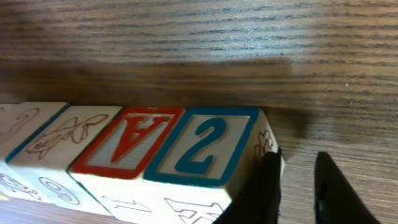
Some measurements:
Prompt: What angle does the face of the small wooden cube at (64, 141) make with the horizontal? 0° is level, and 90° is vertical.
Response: 87 deg.

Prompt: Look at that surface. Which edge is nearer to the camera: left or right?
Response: Right.

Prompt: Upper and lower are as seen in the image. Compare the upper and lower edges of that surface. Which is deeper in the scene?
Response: Upper.

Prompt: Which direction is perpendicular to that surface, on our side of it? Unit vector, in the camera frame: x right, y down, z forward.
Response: [-0.42, -0.66, -0.63]

